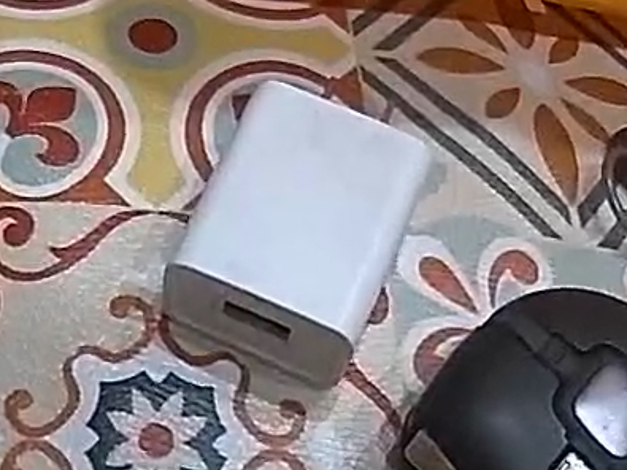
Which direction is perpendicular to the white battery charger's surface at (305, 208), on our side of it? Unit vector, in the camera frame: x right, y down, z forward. x=0.20, y=-0.50, z=-0.84
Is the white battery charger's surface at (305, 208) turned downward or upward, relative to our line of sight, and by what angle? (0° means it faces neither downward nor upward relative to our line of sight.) Up by 32°.
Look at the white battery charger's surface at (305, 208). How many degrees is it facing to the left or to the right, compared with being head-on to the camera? Right by 13°.
